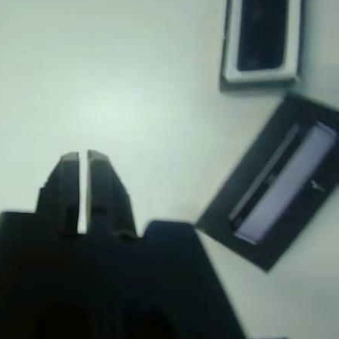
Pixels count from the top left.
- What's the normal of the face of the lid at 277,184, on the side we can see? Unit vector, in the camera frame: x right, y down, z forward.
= [-0.21, -0.04, -0.98]
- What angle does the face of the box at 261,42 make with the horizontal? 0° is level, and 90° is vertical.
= 2 degrees
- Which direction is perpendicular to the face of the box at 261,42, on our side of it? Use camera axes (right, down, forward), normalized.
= [-0.15, -0.04, -0.99]
